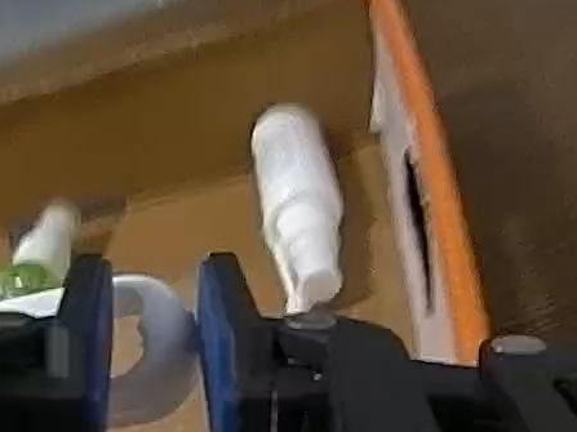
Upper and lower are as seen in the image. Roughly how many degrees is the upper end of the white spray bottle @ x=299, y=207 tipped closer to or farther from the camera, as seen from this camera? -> farther from the camera by 45 degrees
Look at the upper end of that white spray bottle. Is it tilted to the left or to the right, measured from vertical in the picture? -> to the left
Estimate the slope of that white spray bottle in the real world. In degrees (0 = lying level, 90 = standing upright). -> 9 degrees
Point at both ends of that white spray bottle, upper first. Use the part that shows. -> x=280, y=105 and x=317, y=310
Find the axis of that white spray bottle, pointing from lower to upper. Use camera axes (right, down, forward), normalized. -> x=-0.12, y=-0.71, z=0.69
